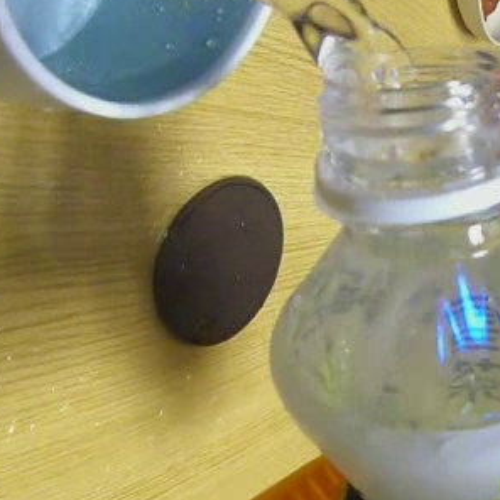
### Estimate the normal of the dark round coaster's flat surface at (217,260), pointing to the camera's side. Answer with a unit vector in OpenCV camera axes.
(0.70, 0.30, -0.64)

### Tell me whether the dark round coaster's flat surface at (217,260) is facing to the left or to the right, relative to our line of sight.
right

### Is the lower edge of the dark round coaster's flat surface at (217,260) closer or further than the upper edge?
further

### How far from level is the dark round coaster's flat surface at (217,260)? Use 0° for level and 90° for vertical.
1 deg

